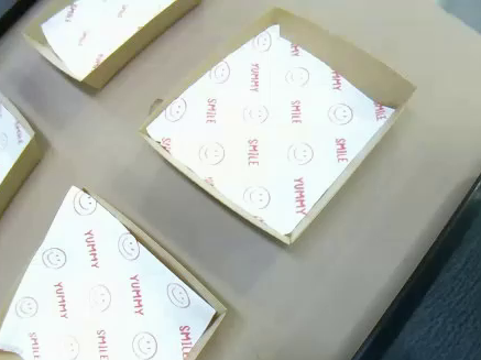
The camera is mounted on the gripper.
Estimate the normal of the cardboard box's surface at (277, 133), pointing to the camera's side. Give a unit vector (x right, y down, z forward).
(-0.10, -0.38, -0.92)

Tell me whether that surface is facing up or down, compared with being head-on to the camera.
up

